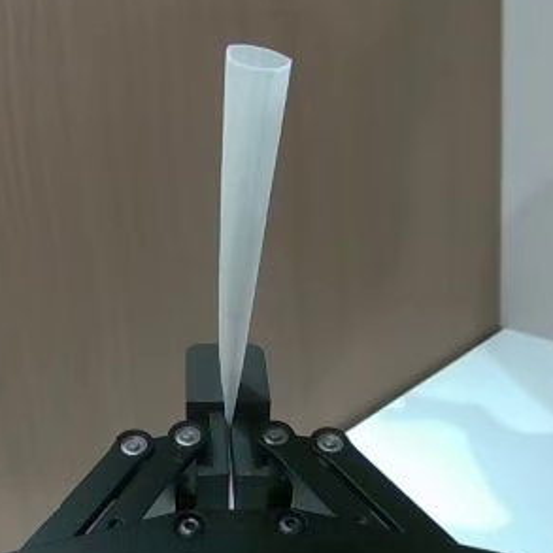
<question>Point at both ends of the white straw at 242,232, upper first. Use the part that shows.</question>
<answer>260,46 and 225,421</answer>
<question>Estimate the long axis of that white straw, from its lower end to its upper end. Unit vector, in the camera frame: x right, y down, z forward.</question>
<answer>x=0.10, y=-0.73, z=-0.68</answer>
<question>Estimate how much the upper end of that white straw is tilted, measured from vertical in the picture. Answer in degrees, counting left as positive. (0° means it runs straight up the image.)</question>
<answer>-5</answer>
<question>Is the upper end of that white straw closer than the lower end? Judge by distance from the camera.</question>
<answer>Yes.</answer>
